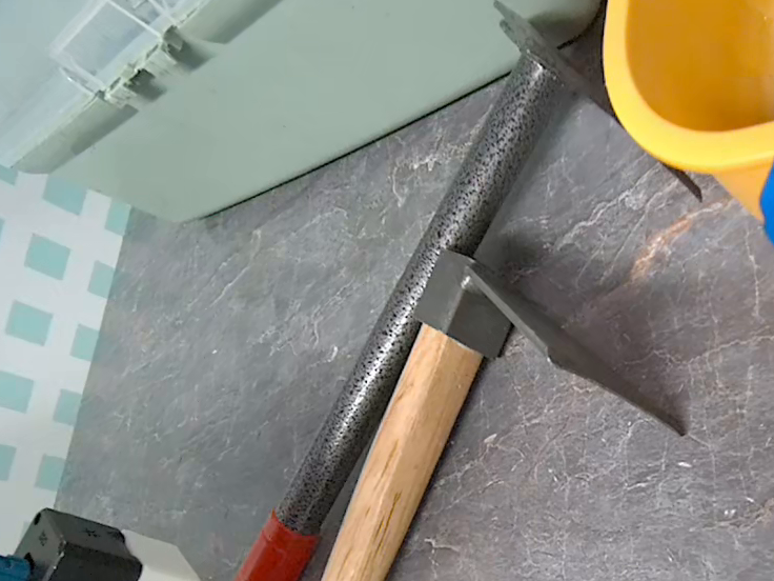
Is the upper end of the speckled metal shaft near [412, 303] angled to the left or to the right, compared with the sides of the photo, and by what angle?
28 deg to the right
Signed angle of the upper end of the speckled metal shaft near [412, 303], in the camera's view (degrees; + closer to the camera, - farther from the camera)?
5
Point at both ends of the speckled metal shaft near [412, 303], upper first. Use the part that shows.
[541, 59] and [292, 531]
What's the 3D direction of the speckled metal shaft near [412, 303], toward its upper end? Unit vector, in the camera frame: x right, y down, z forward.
x=0.50, y=-0.86, z=-0.08
